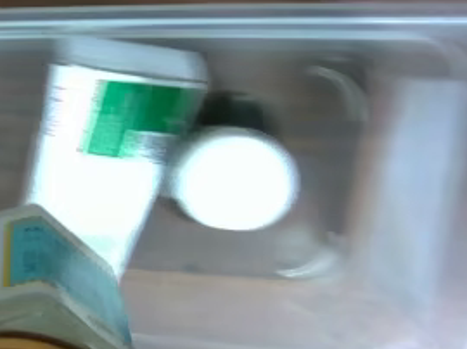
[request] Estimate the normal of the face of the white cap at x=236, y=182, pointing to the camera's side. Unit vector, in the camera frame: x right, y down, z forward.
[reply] (0.03, 0.11, -0.99)
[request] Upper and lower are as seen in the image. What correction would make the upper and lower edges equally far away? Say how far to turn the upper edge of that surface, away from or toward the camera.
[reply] turn it 7° away from the camera
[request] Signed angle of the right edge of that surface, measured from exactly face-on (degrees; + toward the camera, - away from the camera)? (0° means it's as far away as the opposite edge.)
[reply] -2
